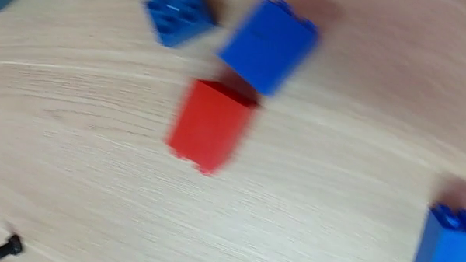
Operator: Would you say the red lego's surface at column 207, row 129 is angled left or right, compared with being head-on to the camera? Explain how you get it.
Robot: Normal (right, down, forward): [-0.28, 0.11, -0.95]
Result: left
